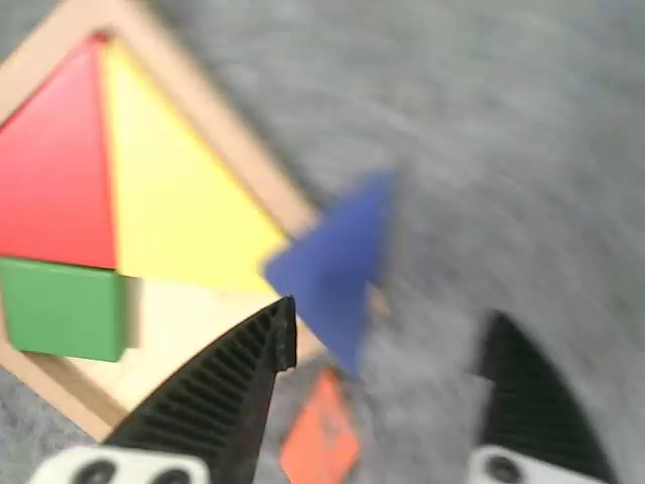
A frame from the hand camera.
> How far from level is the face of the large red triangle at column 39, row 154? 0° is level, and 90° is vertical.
1°
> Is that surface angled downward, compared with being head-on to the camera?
yes
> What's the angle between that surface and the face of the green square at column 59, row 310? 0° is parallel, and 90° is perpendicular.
1°
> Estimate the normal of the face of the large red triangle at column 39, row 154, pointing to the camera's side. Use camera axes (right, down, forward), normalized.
x=0.00, y=0.39, z=-0.92
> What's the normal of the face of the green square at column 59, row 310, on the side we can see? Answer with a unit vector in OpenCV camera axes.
x=-0.01, y=0.40, z=-0.92
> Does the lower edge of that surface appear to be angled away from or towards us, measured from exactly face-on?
away
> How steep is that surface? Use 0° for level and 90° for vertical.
1°
